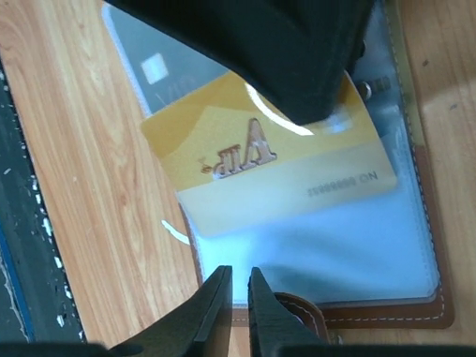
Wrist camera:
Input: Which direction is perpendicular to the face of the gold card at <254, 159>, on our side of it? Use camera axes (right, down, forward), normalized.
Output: [-0.44, 0.39, -0.81]
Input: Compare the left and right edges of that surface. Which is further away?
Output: Left
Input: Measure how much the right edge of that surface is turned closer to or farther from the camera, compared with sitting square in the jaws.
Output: Closer by 24 degrees
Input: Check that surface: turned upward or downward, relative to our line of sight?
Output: Down
